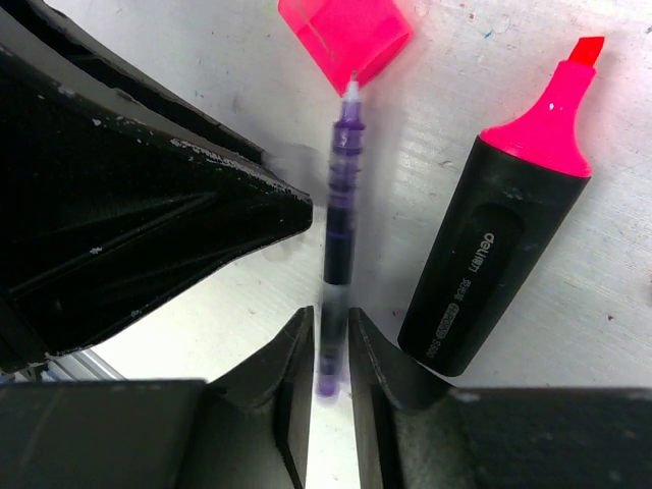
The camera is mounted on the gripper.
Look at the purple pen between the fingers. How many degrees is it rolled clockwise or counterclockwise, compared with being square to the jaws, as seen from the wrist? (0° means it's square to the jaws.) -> 4° clockwise
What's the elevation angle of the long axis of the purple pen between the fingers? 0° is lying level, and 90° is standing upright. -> 1°
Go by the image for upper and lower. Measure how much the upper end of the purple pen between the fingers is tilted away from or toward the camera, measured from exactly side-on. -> 29° toward the camera
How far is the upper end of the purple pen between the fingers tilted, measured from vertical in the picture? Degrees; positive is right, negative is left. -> 4
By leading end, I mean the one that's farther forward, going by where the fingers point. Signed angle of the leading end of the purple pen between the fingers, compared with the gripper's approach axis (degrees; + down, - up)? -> -67
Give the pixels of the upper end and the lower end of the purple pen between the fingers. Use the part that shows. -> 351,71 and 327,399
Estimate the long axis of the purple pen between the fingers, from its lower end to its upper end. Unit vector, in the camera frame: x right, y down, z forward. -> (0.05, -0.90, -0.44)
